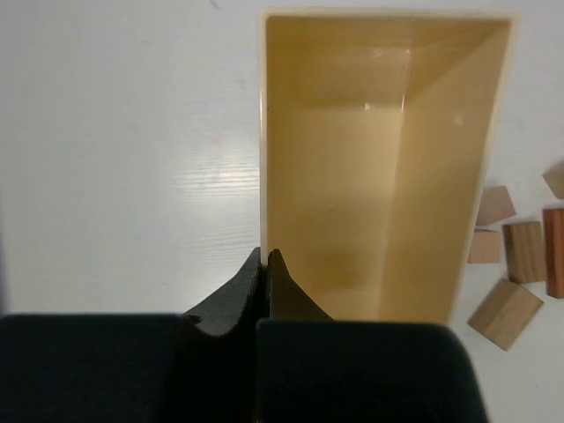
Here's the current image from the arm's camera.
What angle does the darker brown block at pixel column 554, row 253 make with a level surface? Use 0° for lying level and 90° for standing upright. 0°
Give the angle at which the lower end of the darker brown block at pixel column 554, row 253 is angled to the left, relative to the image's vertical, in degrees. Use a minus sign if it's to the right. -3
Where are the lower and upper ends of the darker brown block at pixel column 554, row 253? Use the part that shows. column 556, row 297 and column 553, row 209
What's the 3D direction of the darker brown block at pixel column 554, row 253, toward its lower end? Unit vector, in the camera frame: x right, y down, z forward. [0.07, 1.00, 0.02]
